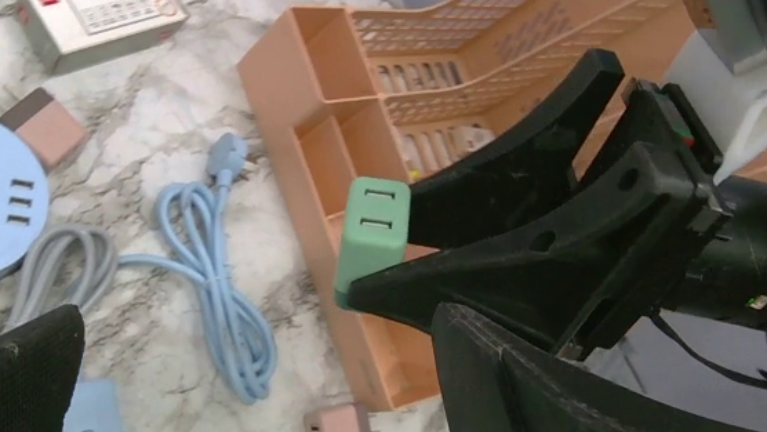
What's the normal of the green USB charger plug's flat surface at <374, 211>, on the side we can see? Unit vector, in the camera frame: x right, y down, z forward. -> (0.13, -0.71, -0.70)
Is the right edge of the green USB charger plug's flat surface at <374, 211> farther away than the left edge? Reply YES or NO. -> YES
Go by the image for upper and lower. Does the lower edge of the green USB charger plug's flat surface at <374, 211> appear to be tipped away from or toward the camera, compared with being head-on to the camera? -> toward
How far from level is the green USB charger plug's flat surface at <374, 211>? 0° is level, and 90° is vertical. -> 39 degrees
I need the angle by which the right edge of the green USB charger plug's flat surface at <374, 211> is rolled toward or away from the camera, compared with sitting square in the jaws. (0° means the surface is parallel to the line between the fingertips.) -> 0 degrees
